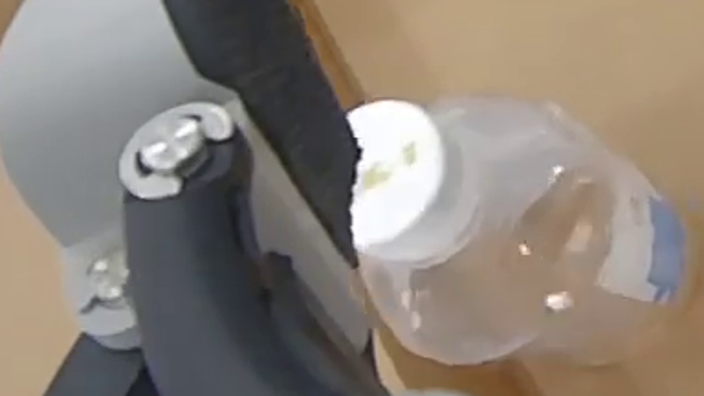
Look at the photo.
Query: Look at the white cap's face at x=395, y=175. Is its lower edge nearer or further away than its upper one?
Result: nearer
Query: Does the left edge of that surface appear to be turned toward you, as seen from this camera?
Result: no
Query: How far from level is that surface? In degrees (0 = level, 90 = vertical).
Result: 3°
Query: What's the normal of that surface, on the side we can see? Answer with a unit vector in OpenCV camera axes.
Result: [-0.46, -0.27, -0.84]
